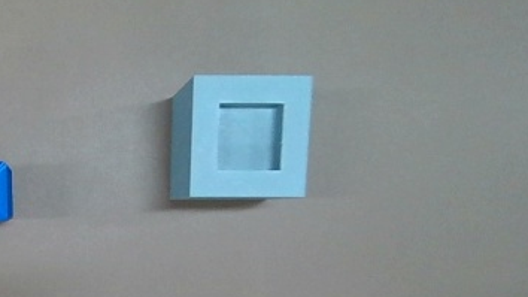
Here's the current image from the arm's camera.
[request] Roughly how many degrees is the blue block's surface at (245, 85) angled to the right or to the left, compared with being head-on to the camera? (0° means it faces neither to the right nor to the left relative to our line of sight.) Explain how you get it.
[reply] Normal (right, down, forward): [0.32, -0.09, -0.94]
Result: right by 17°
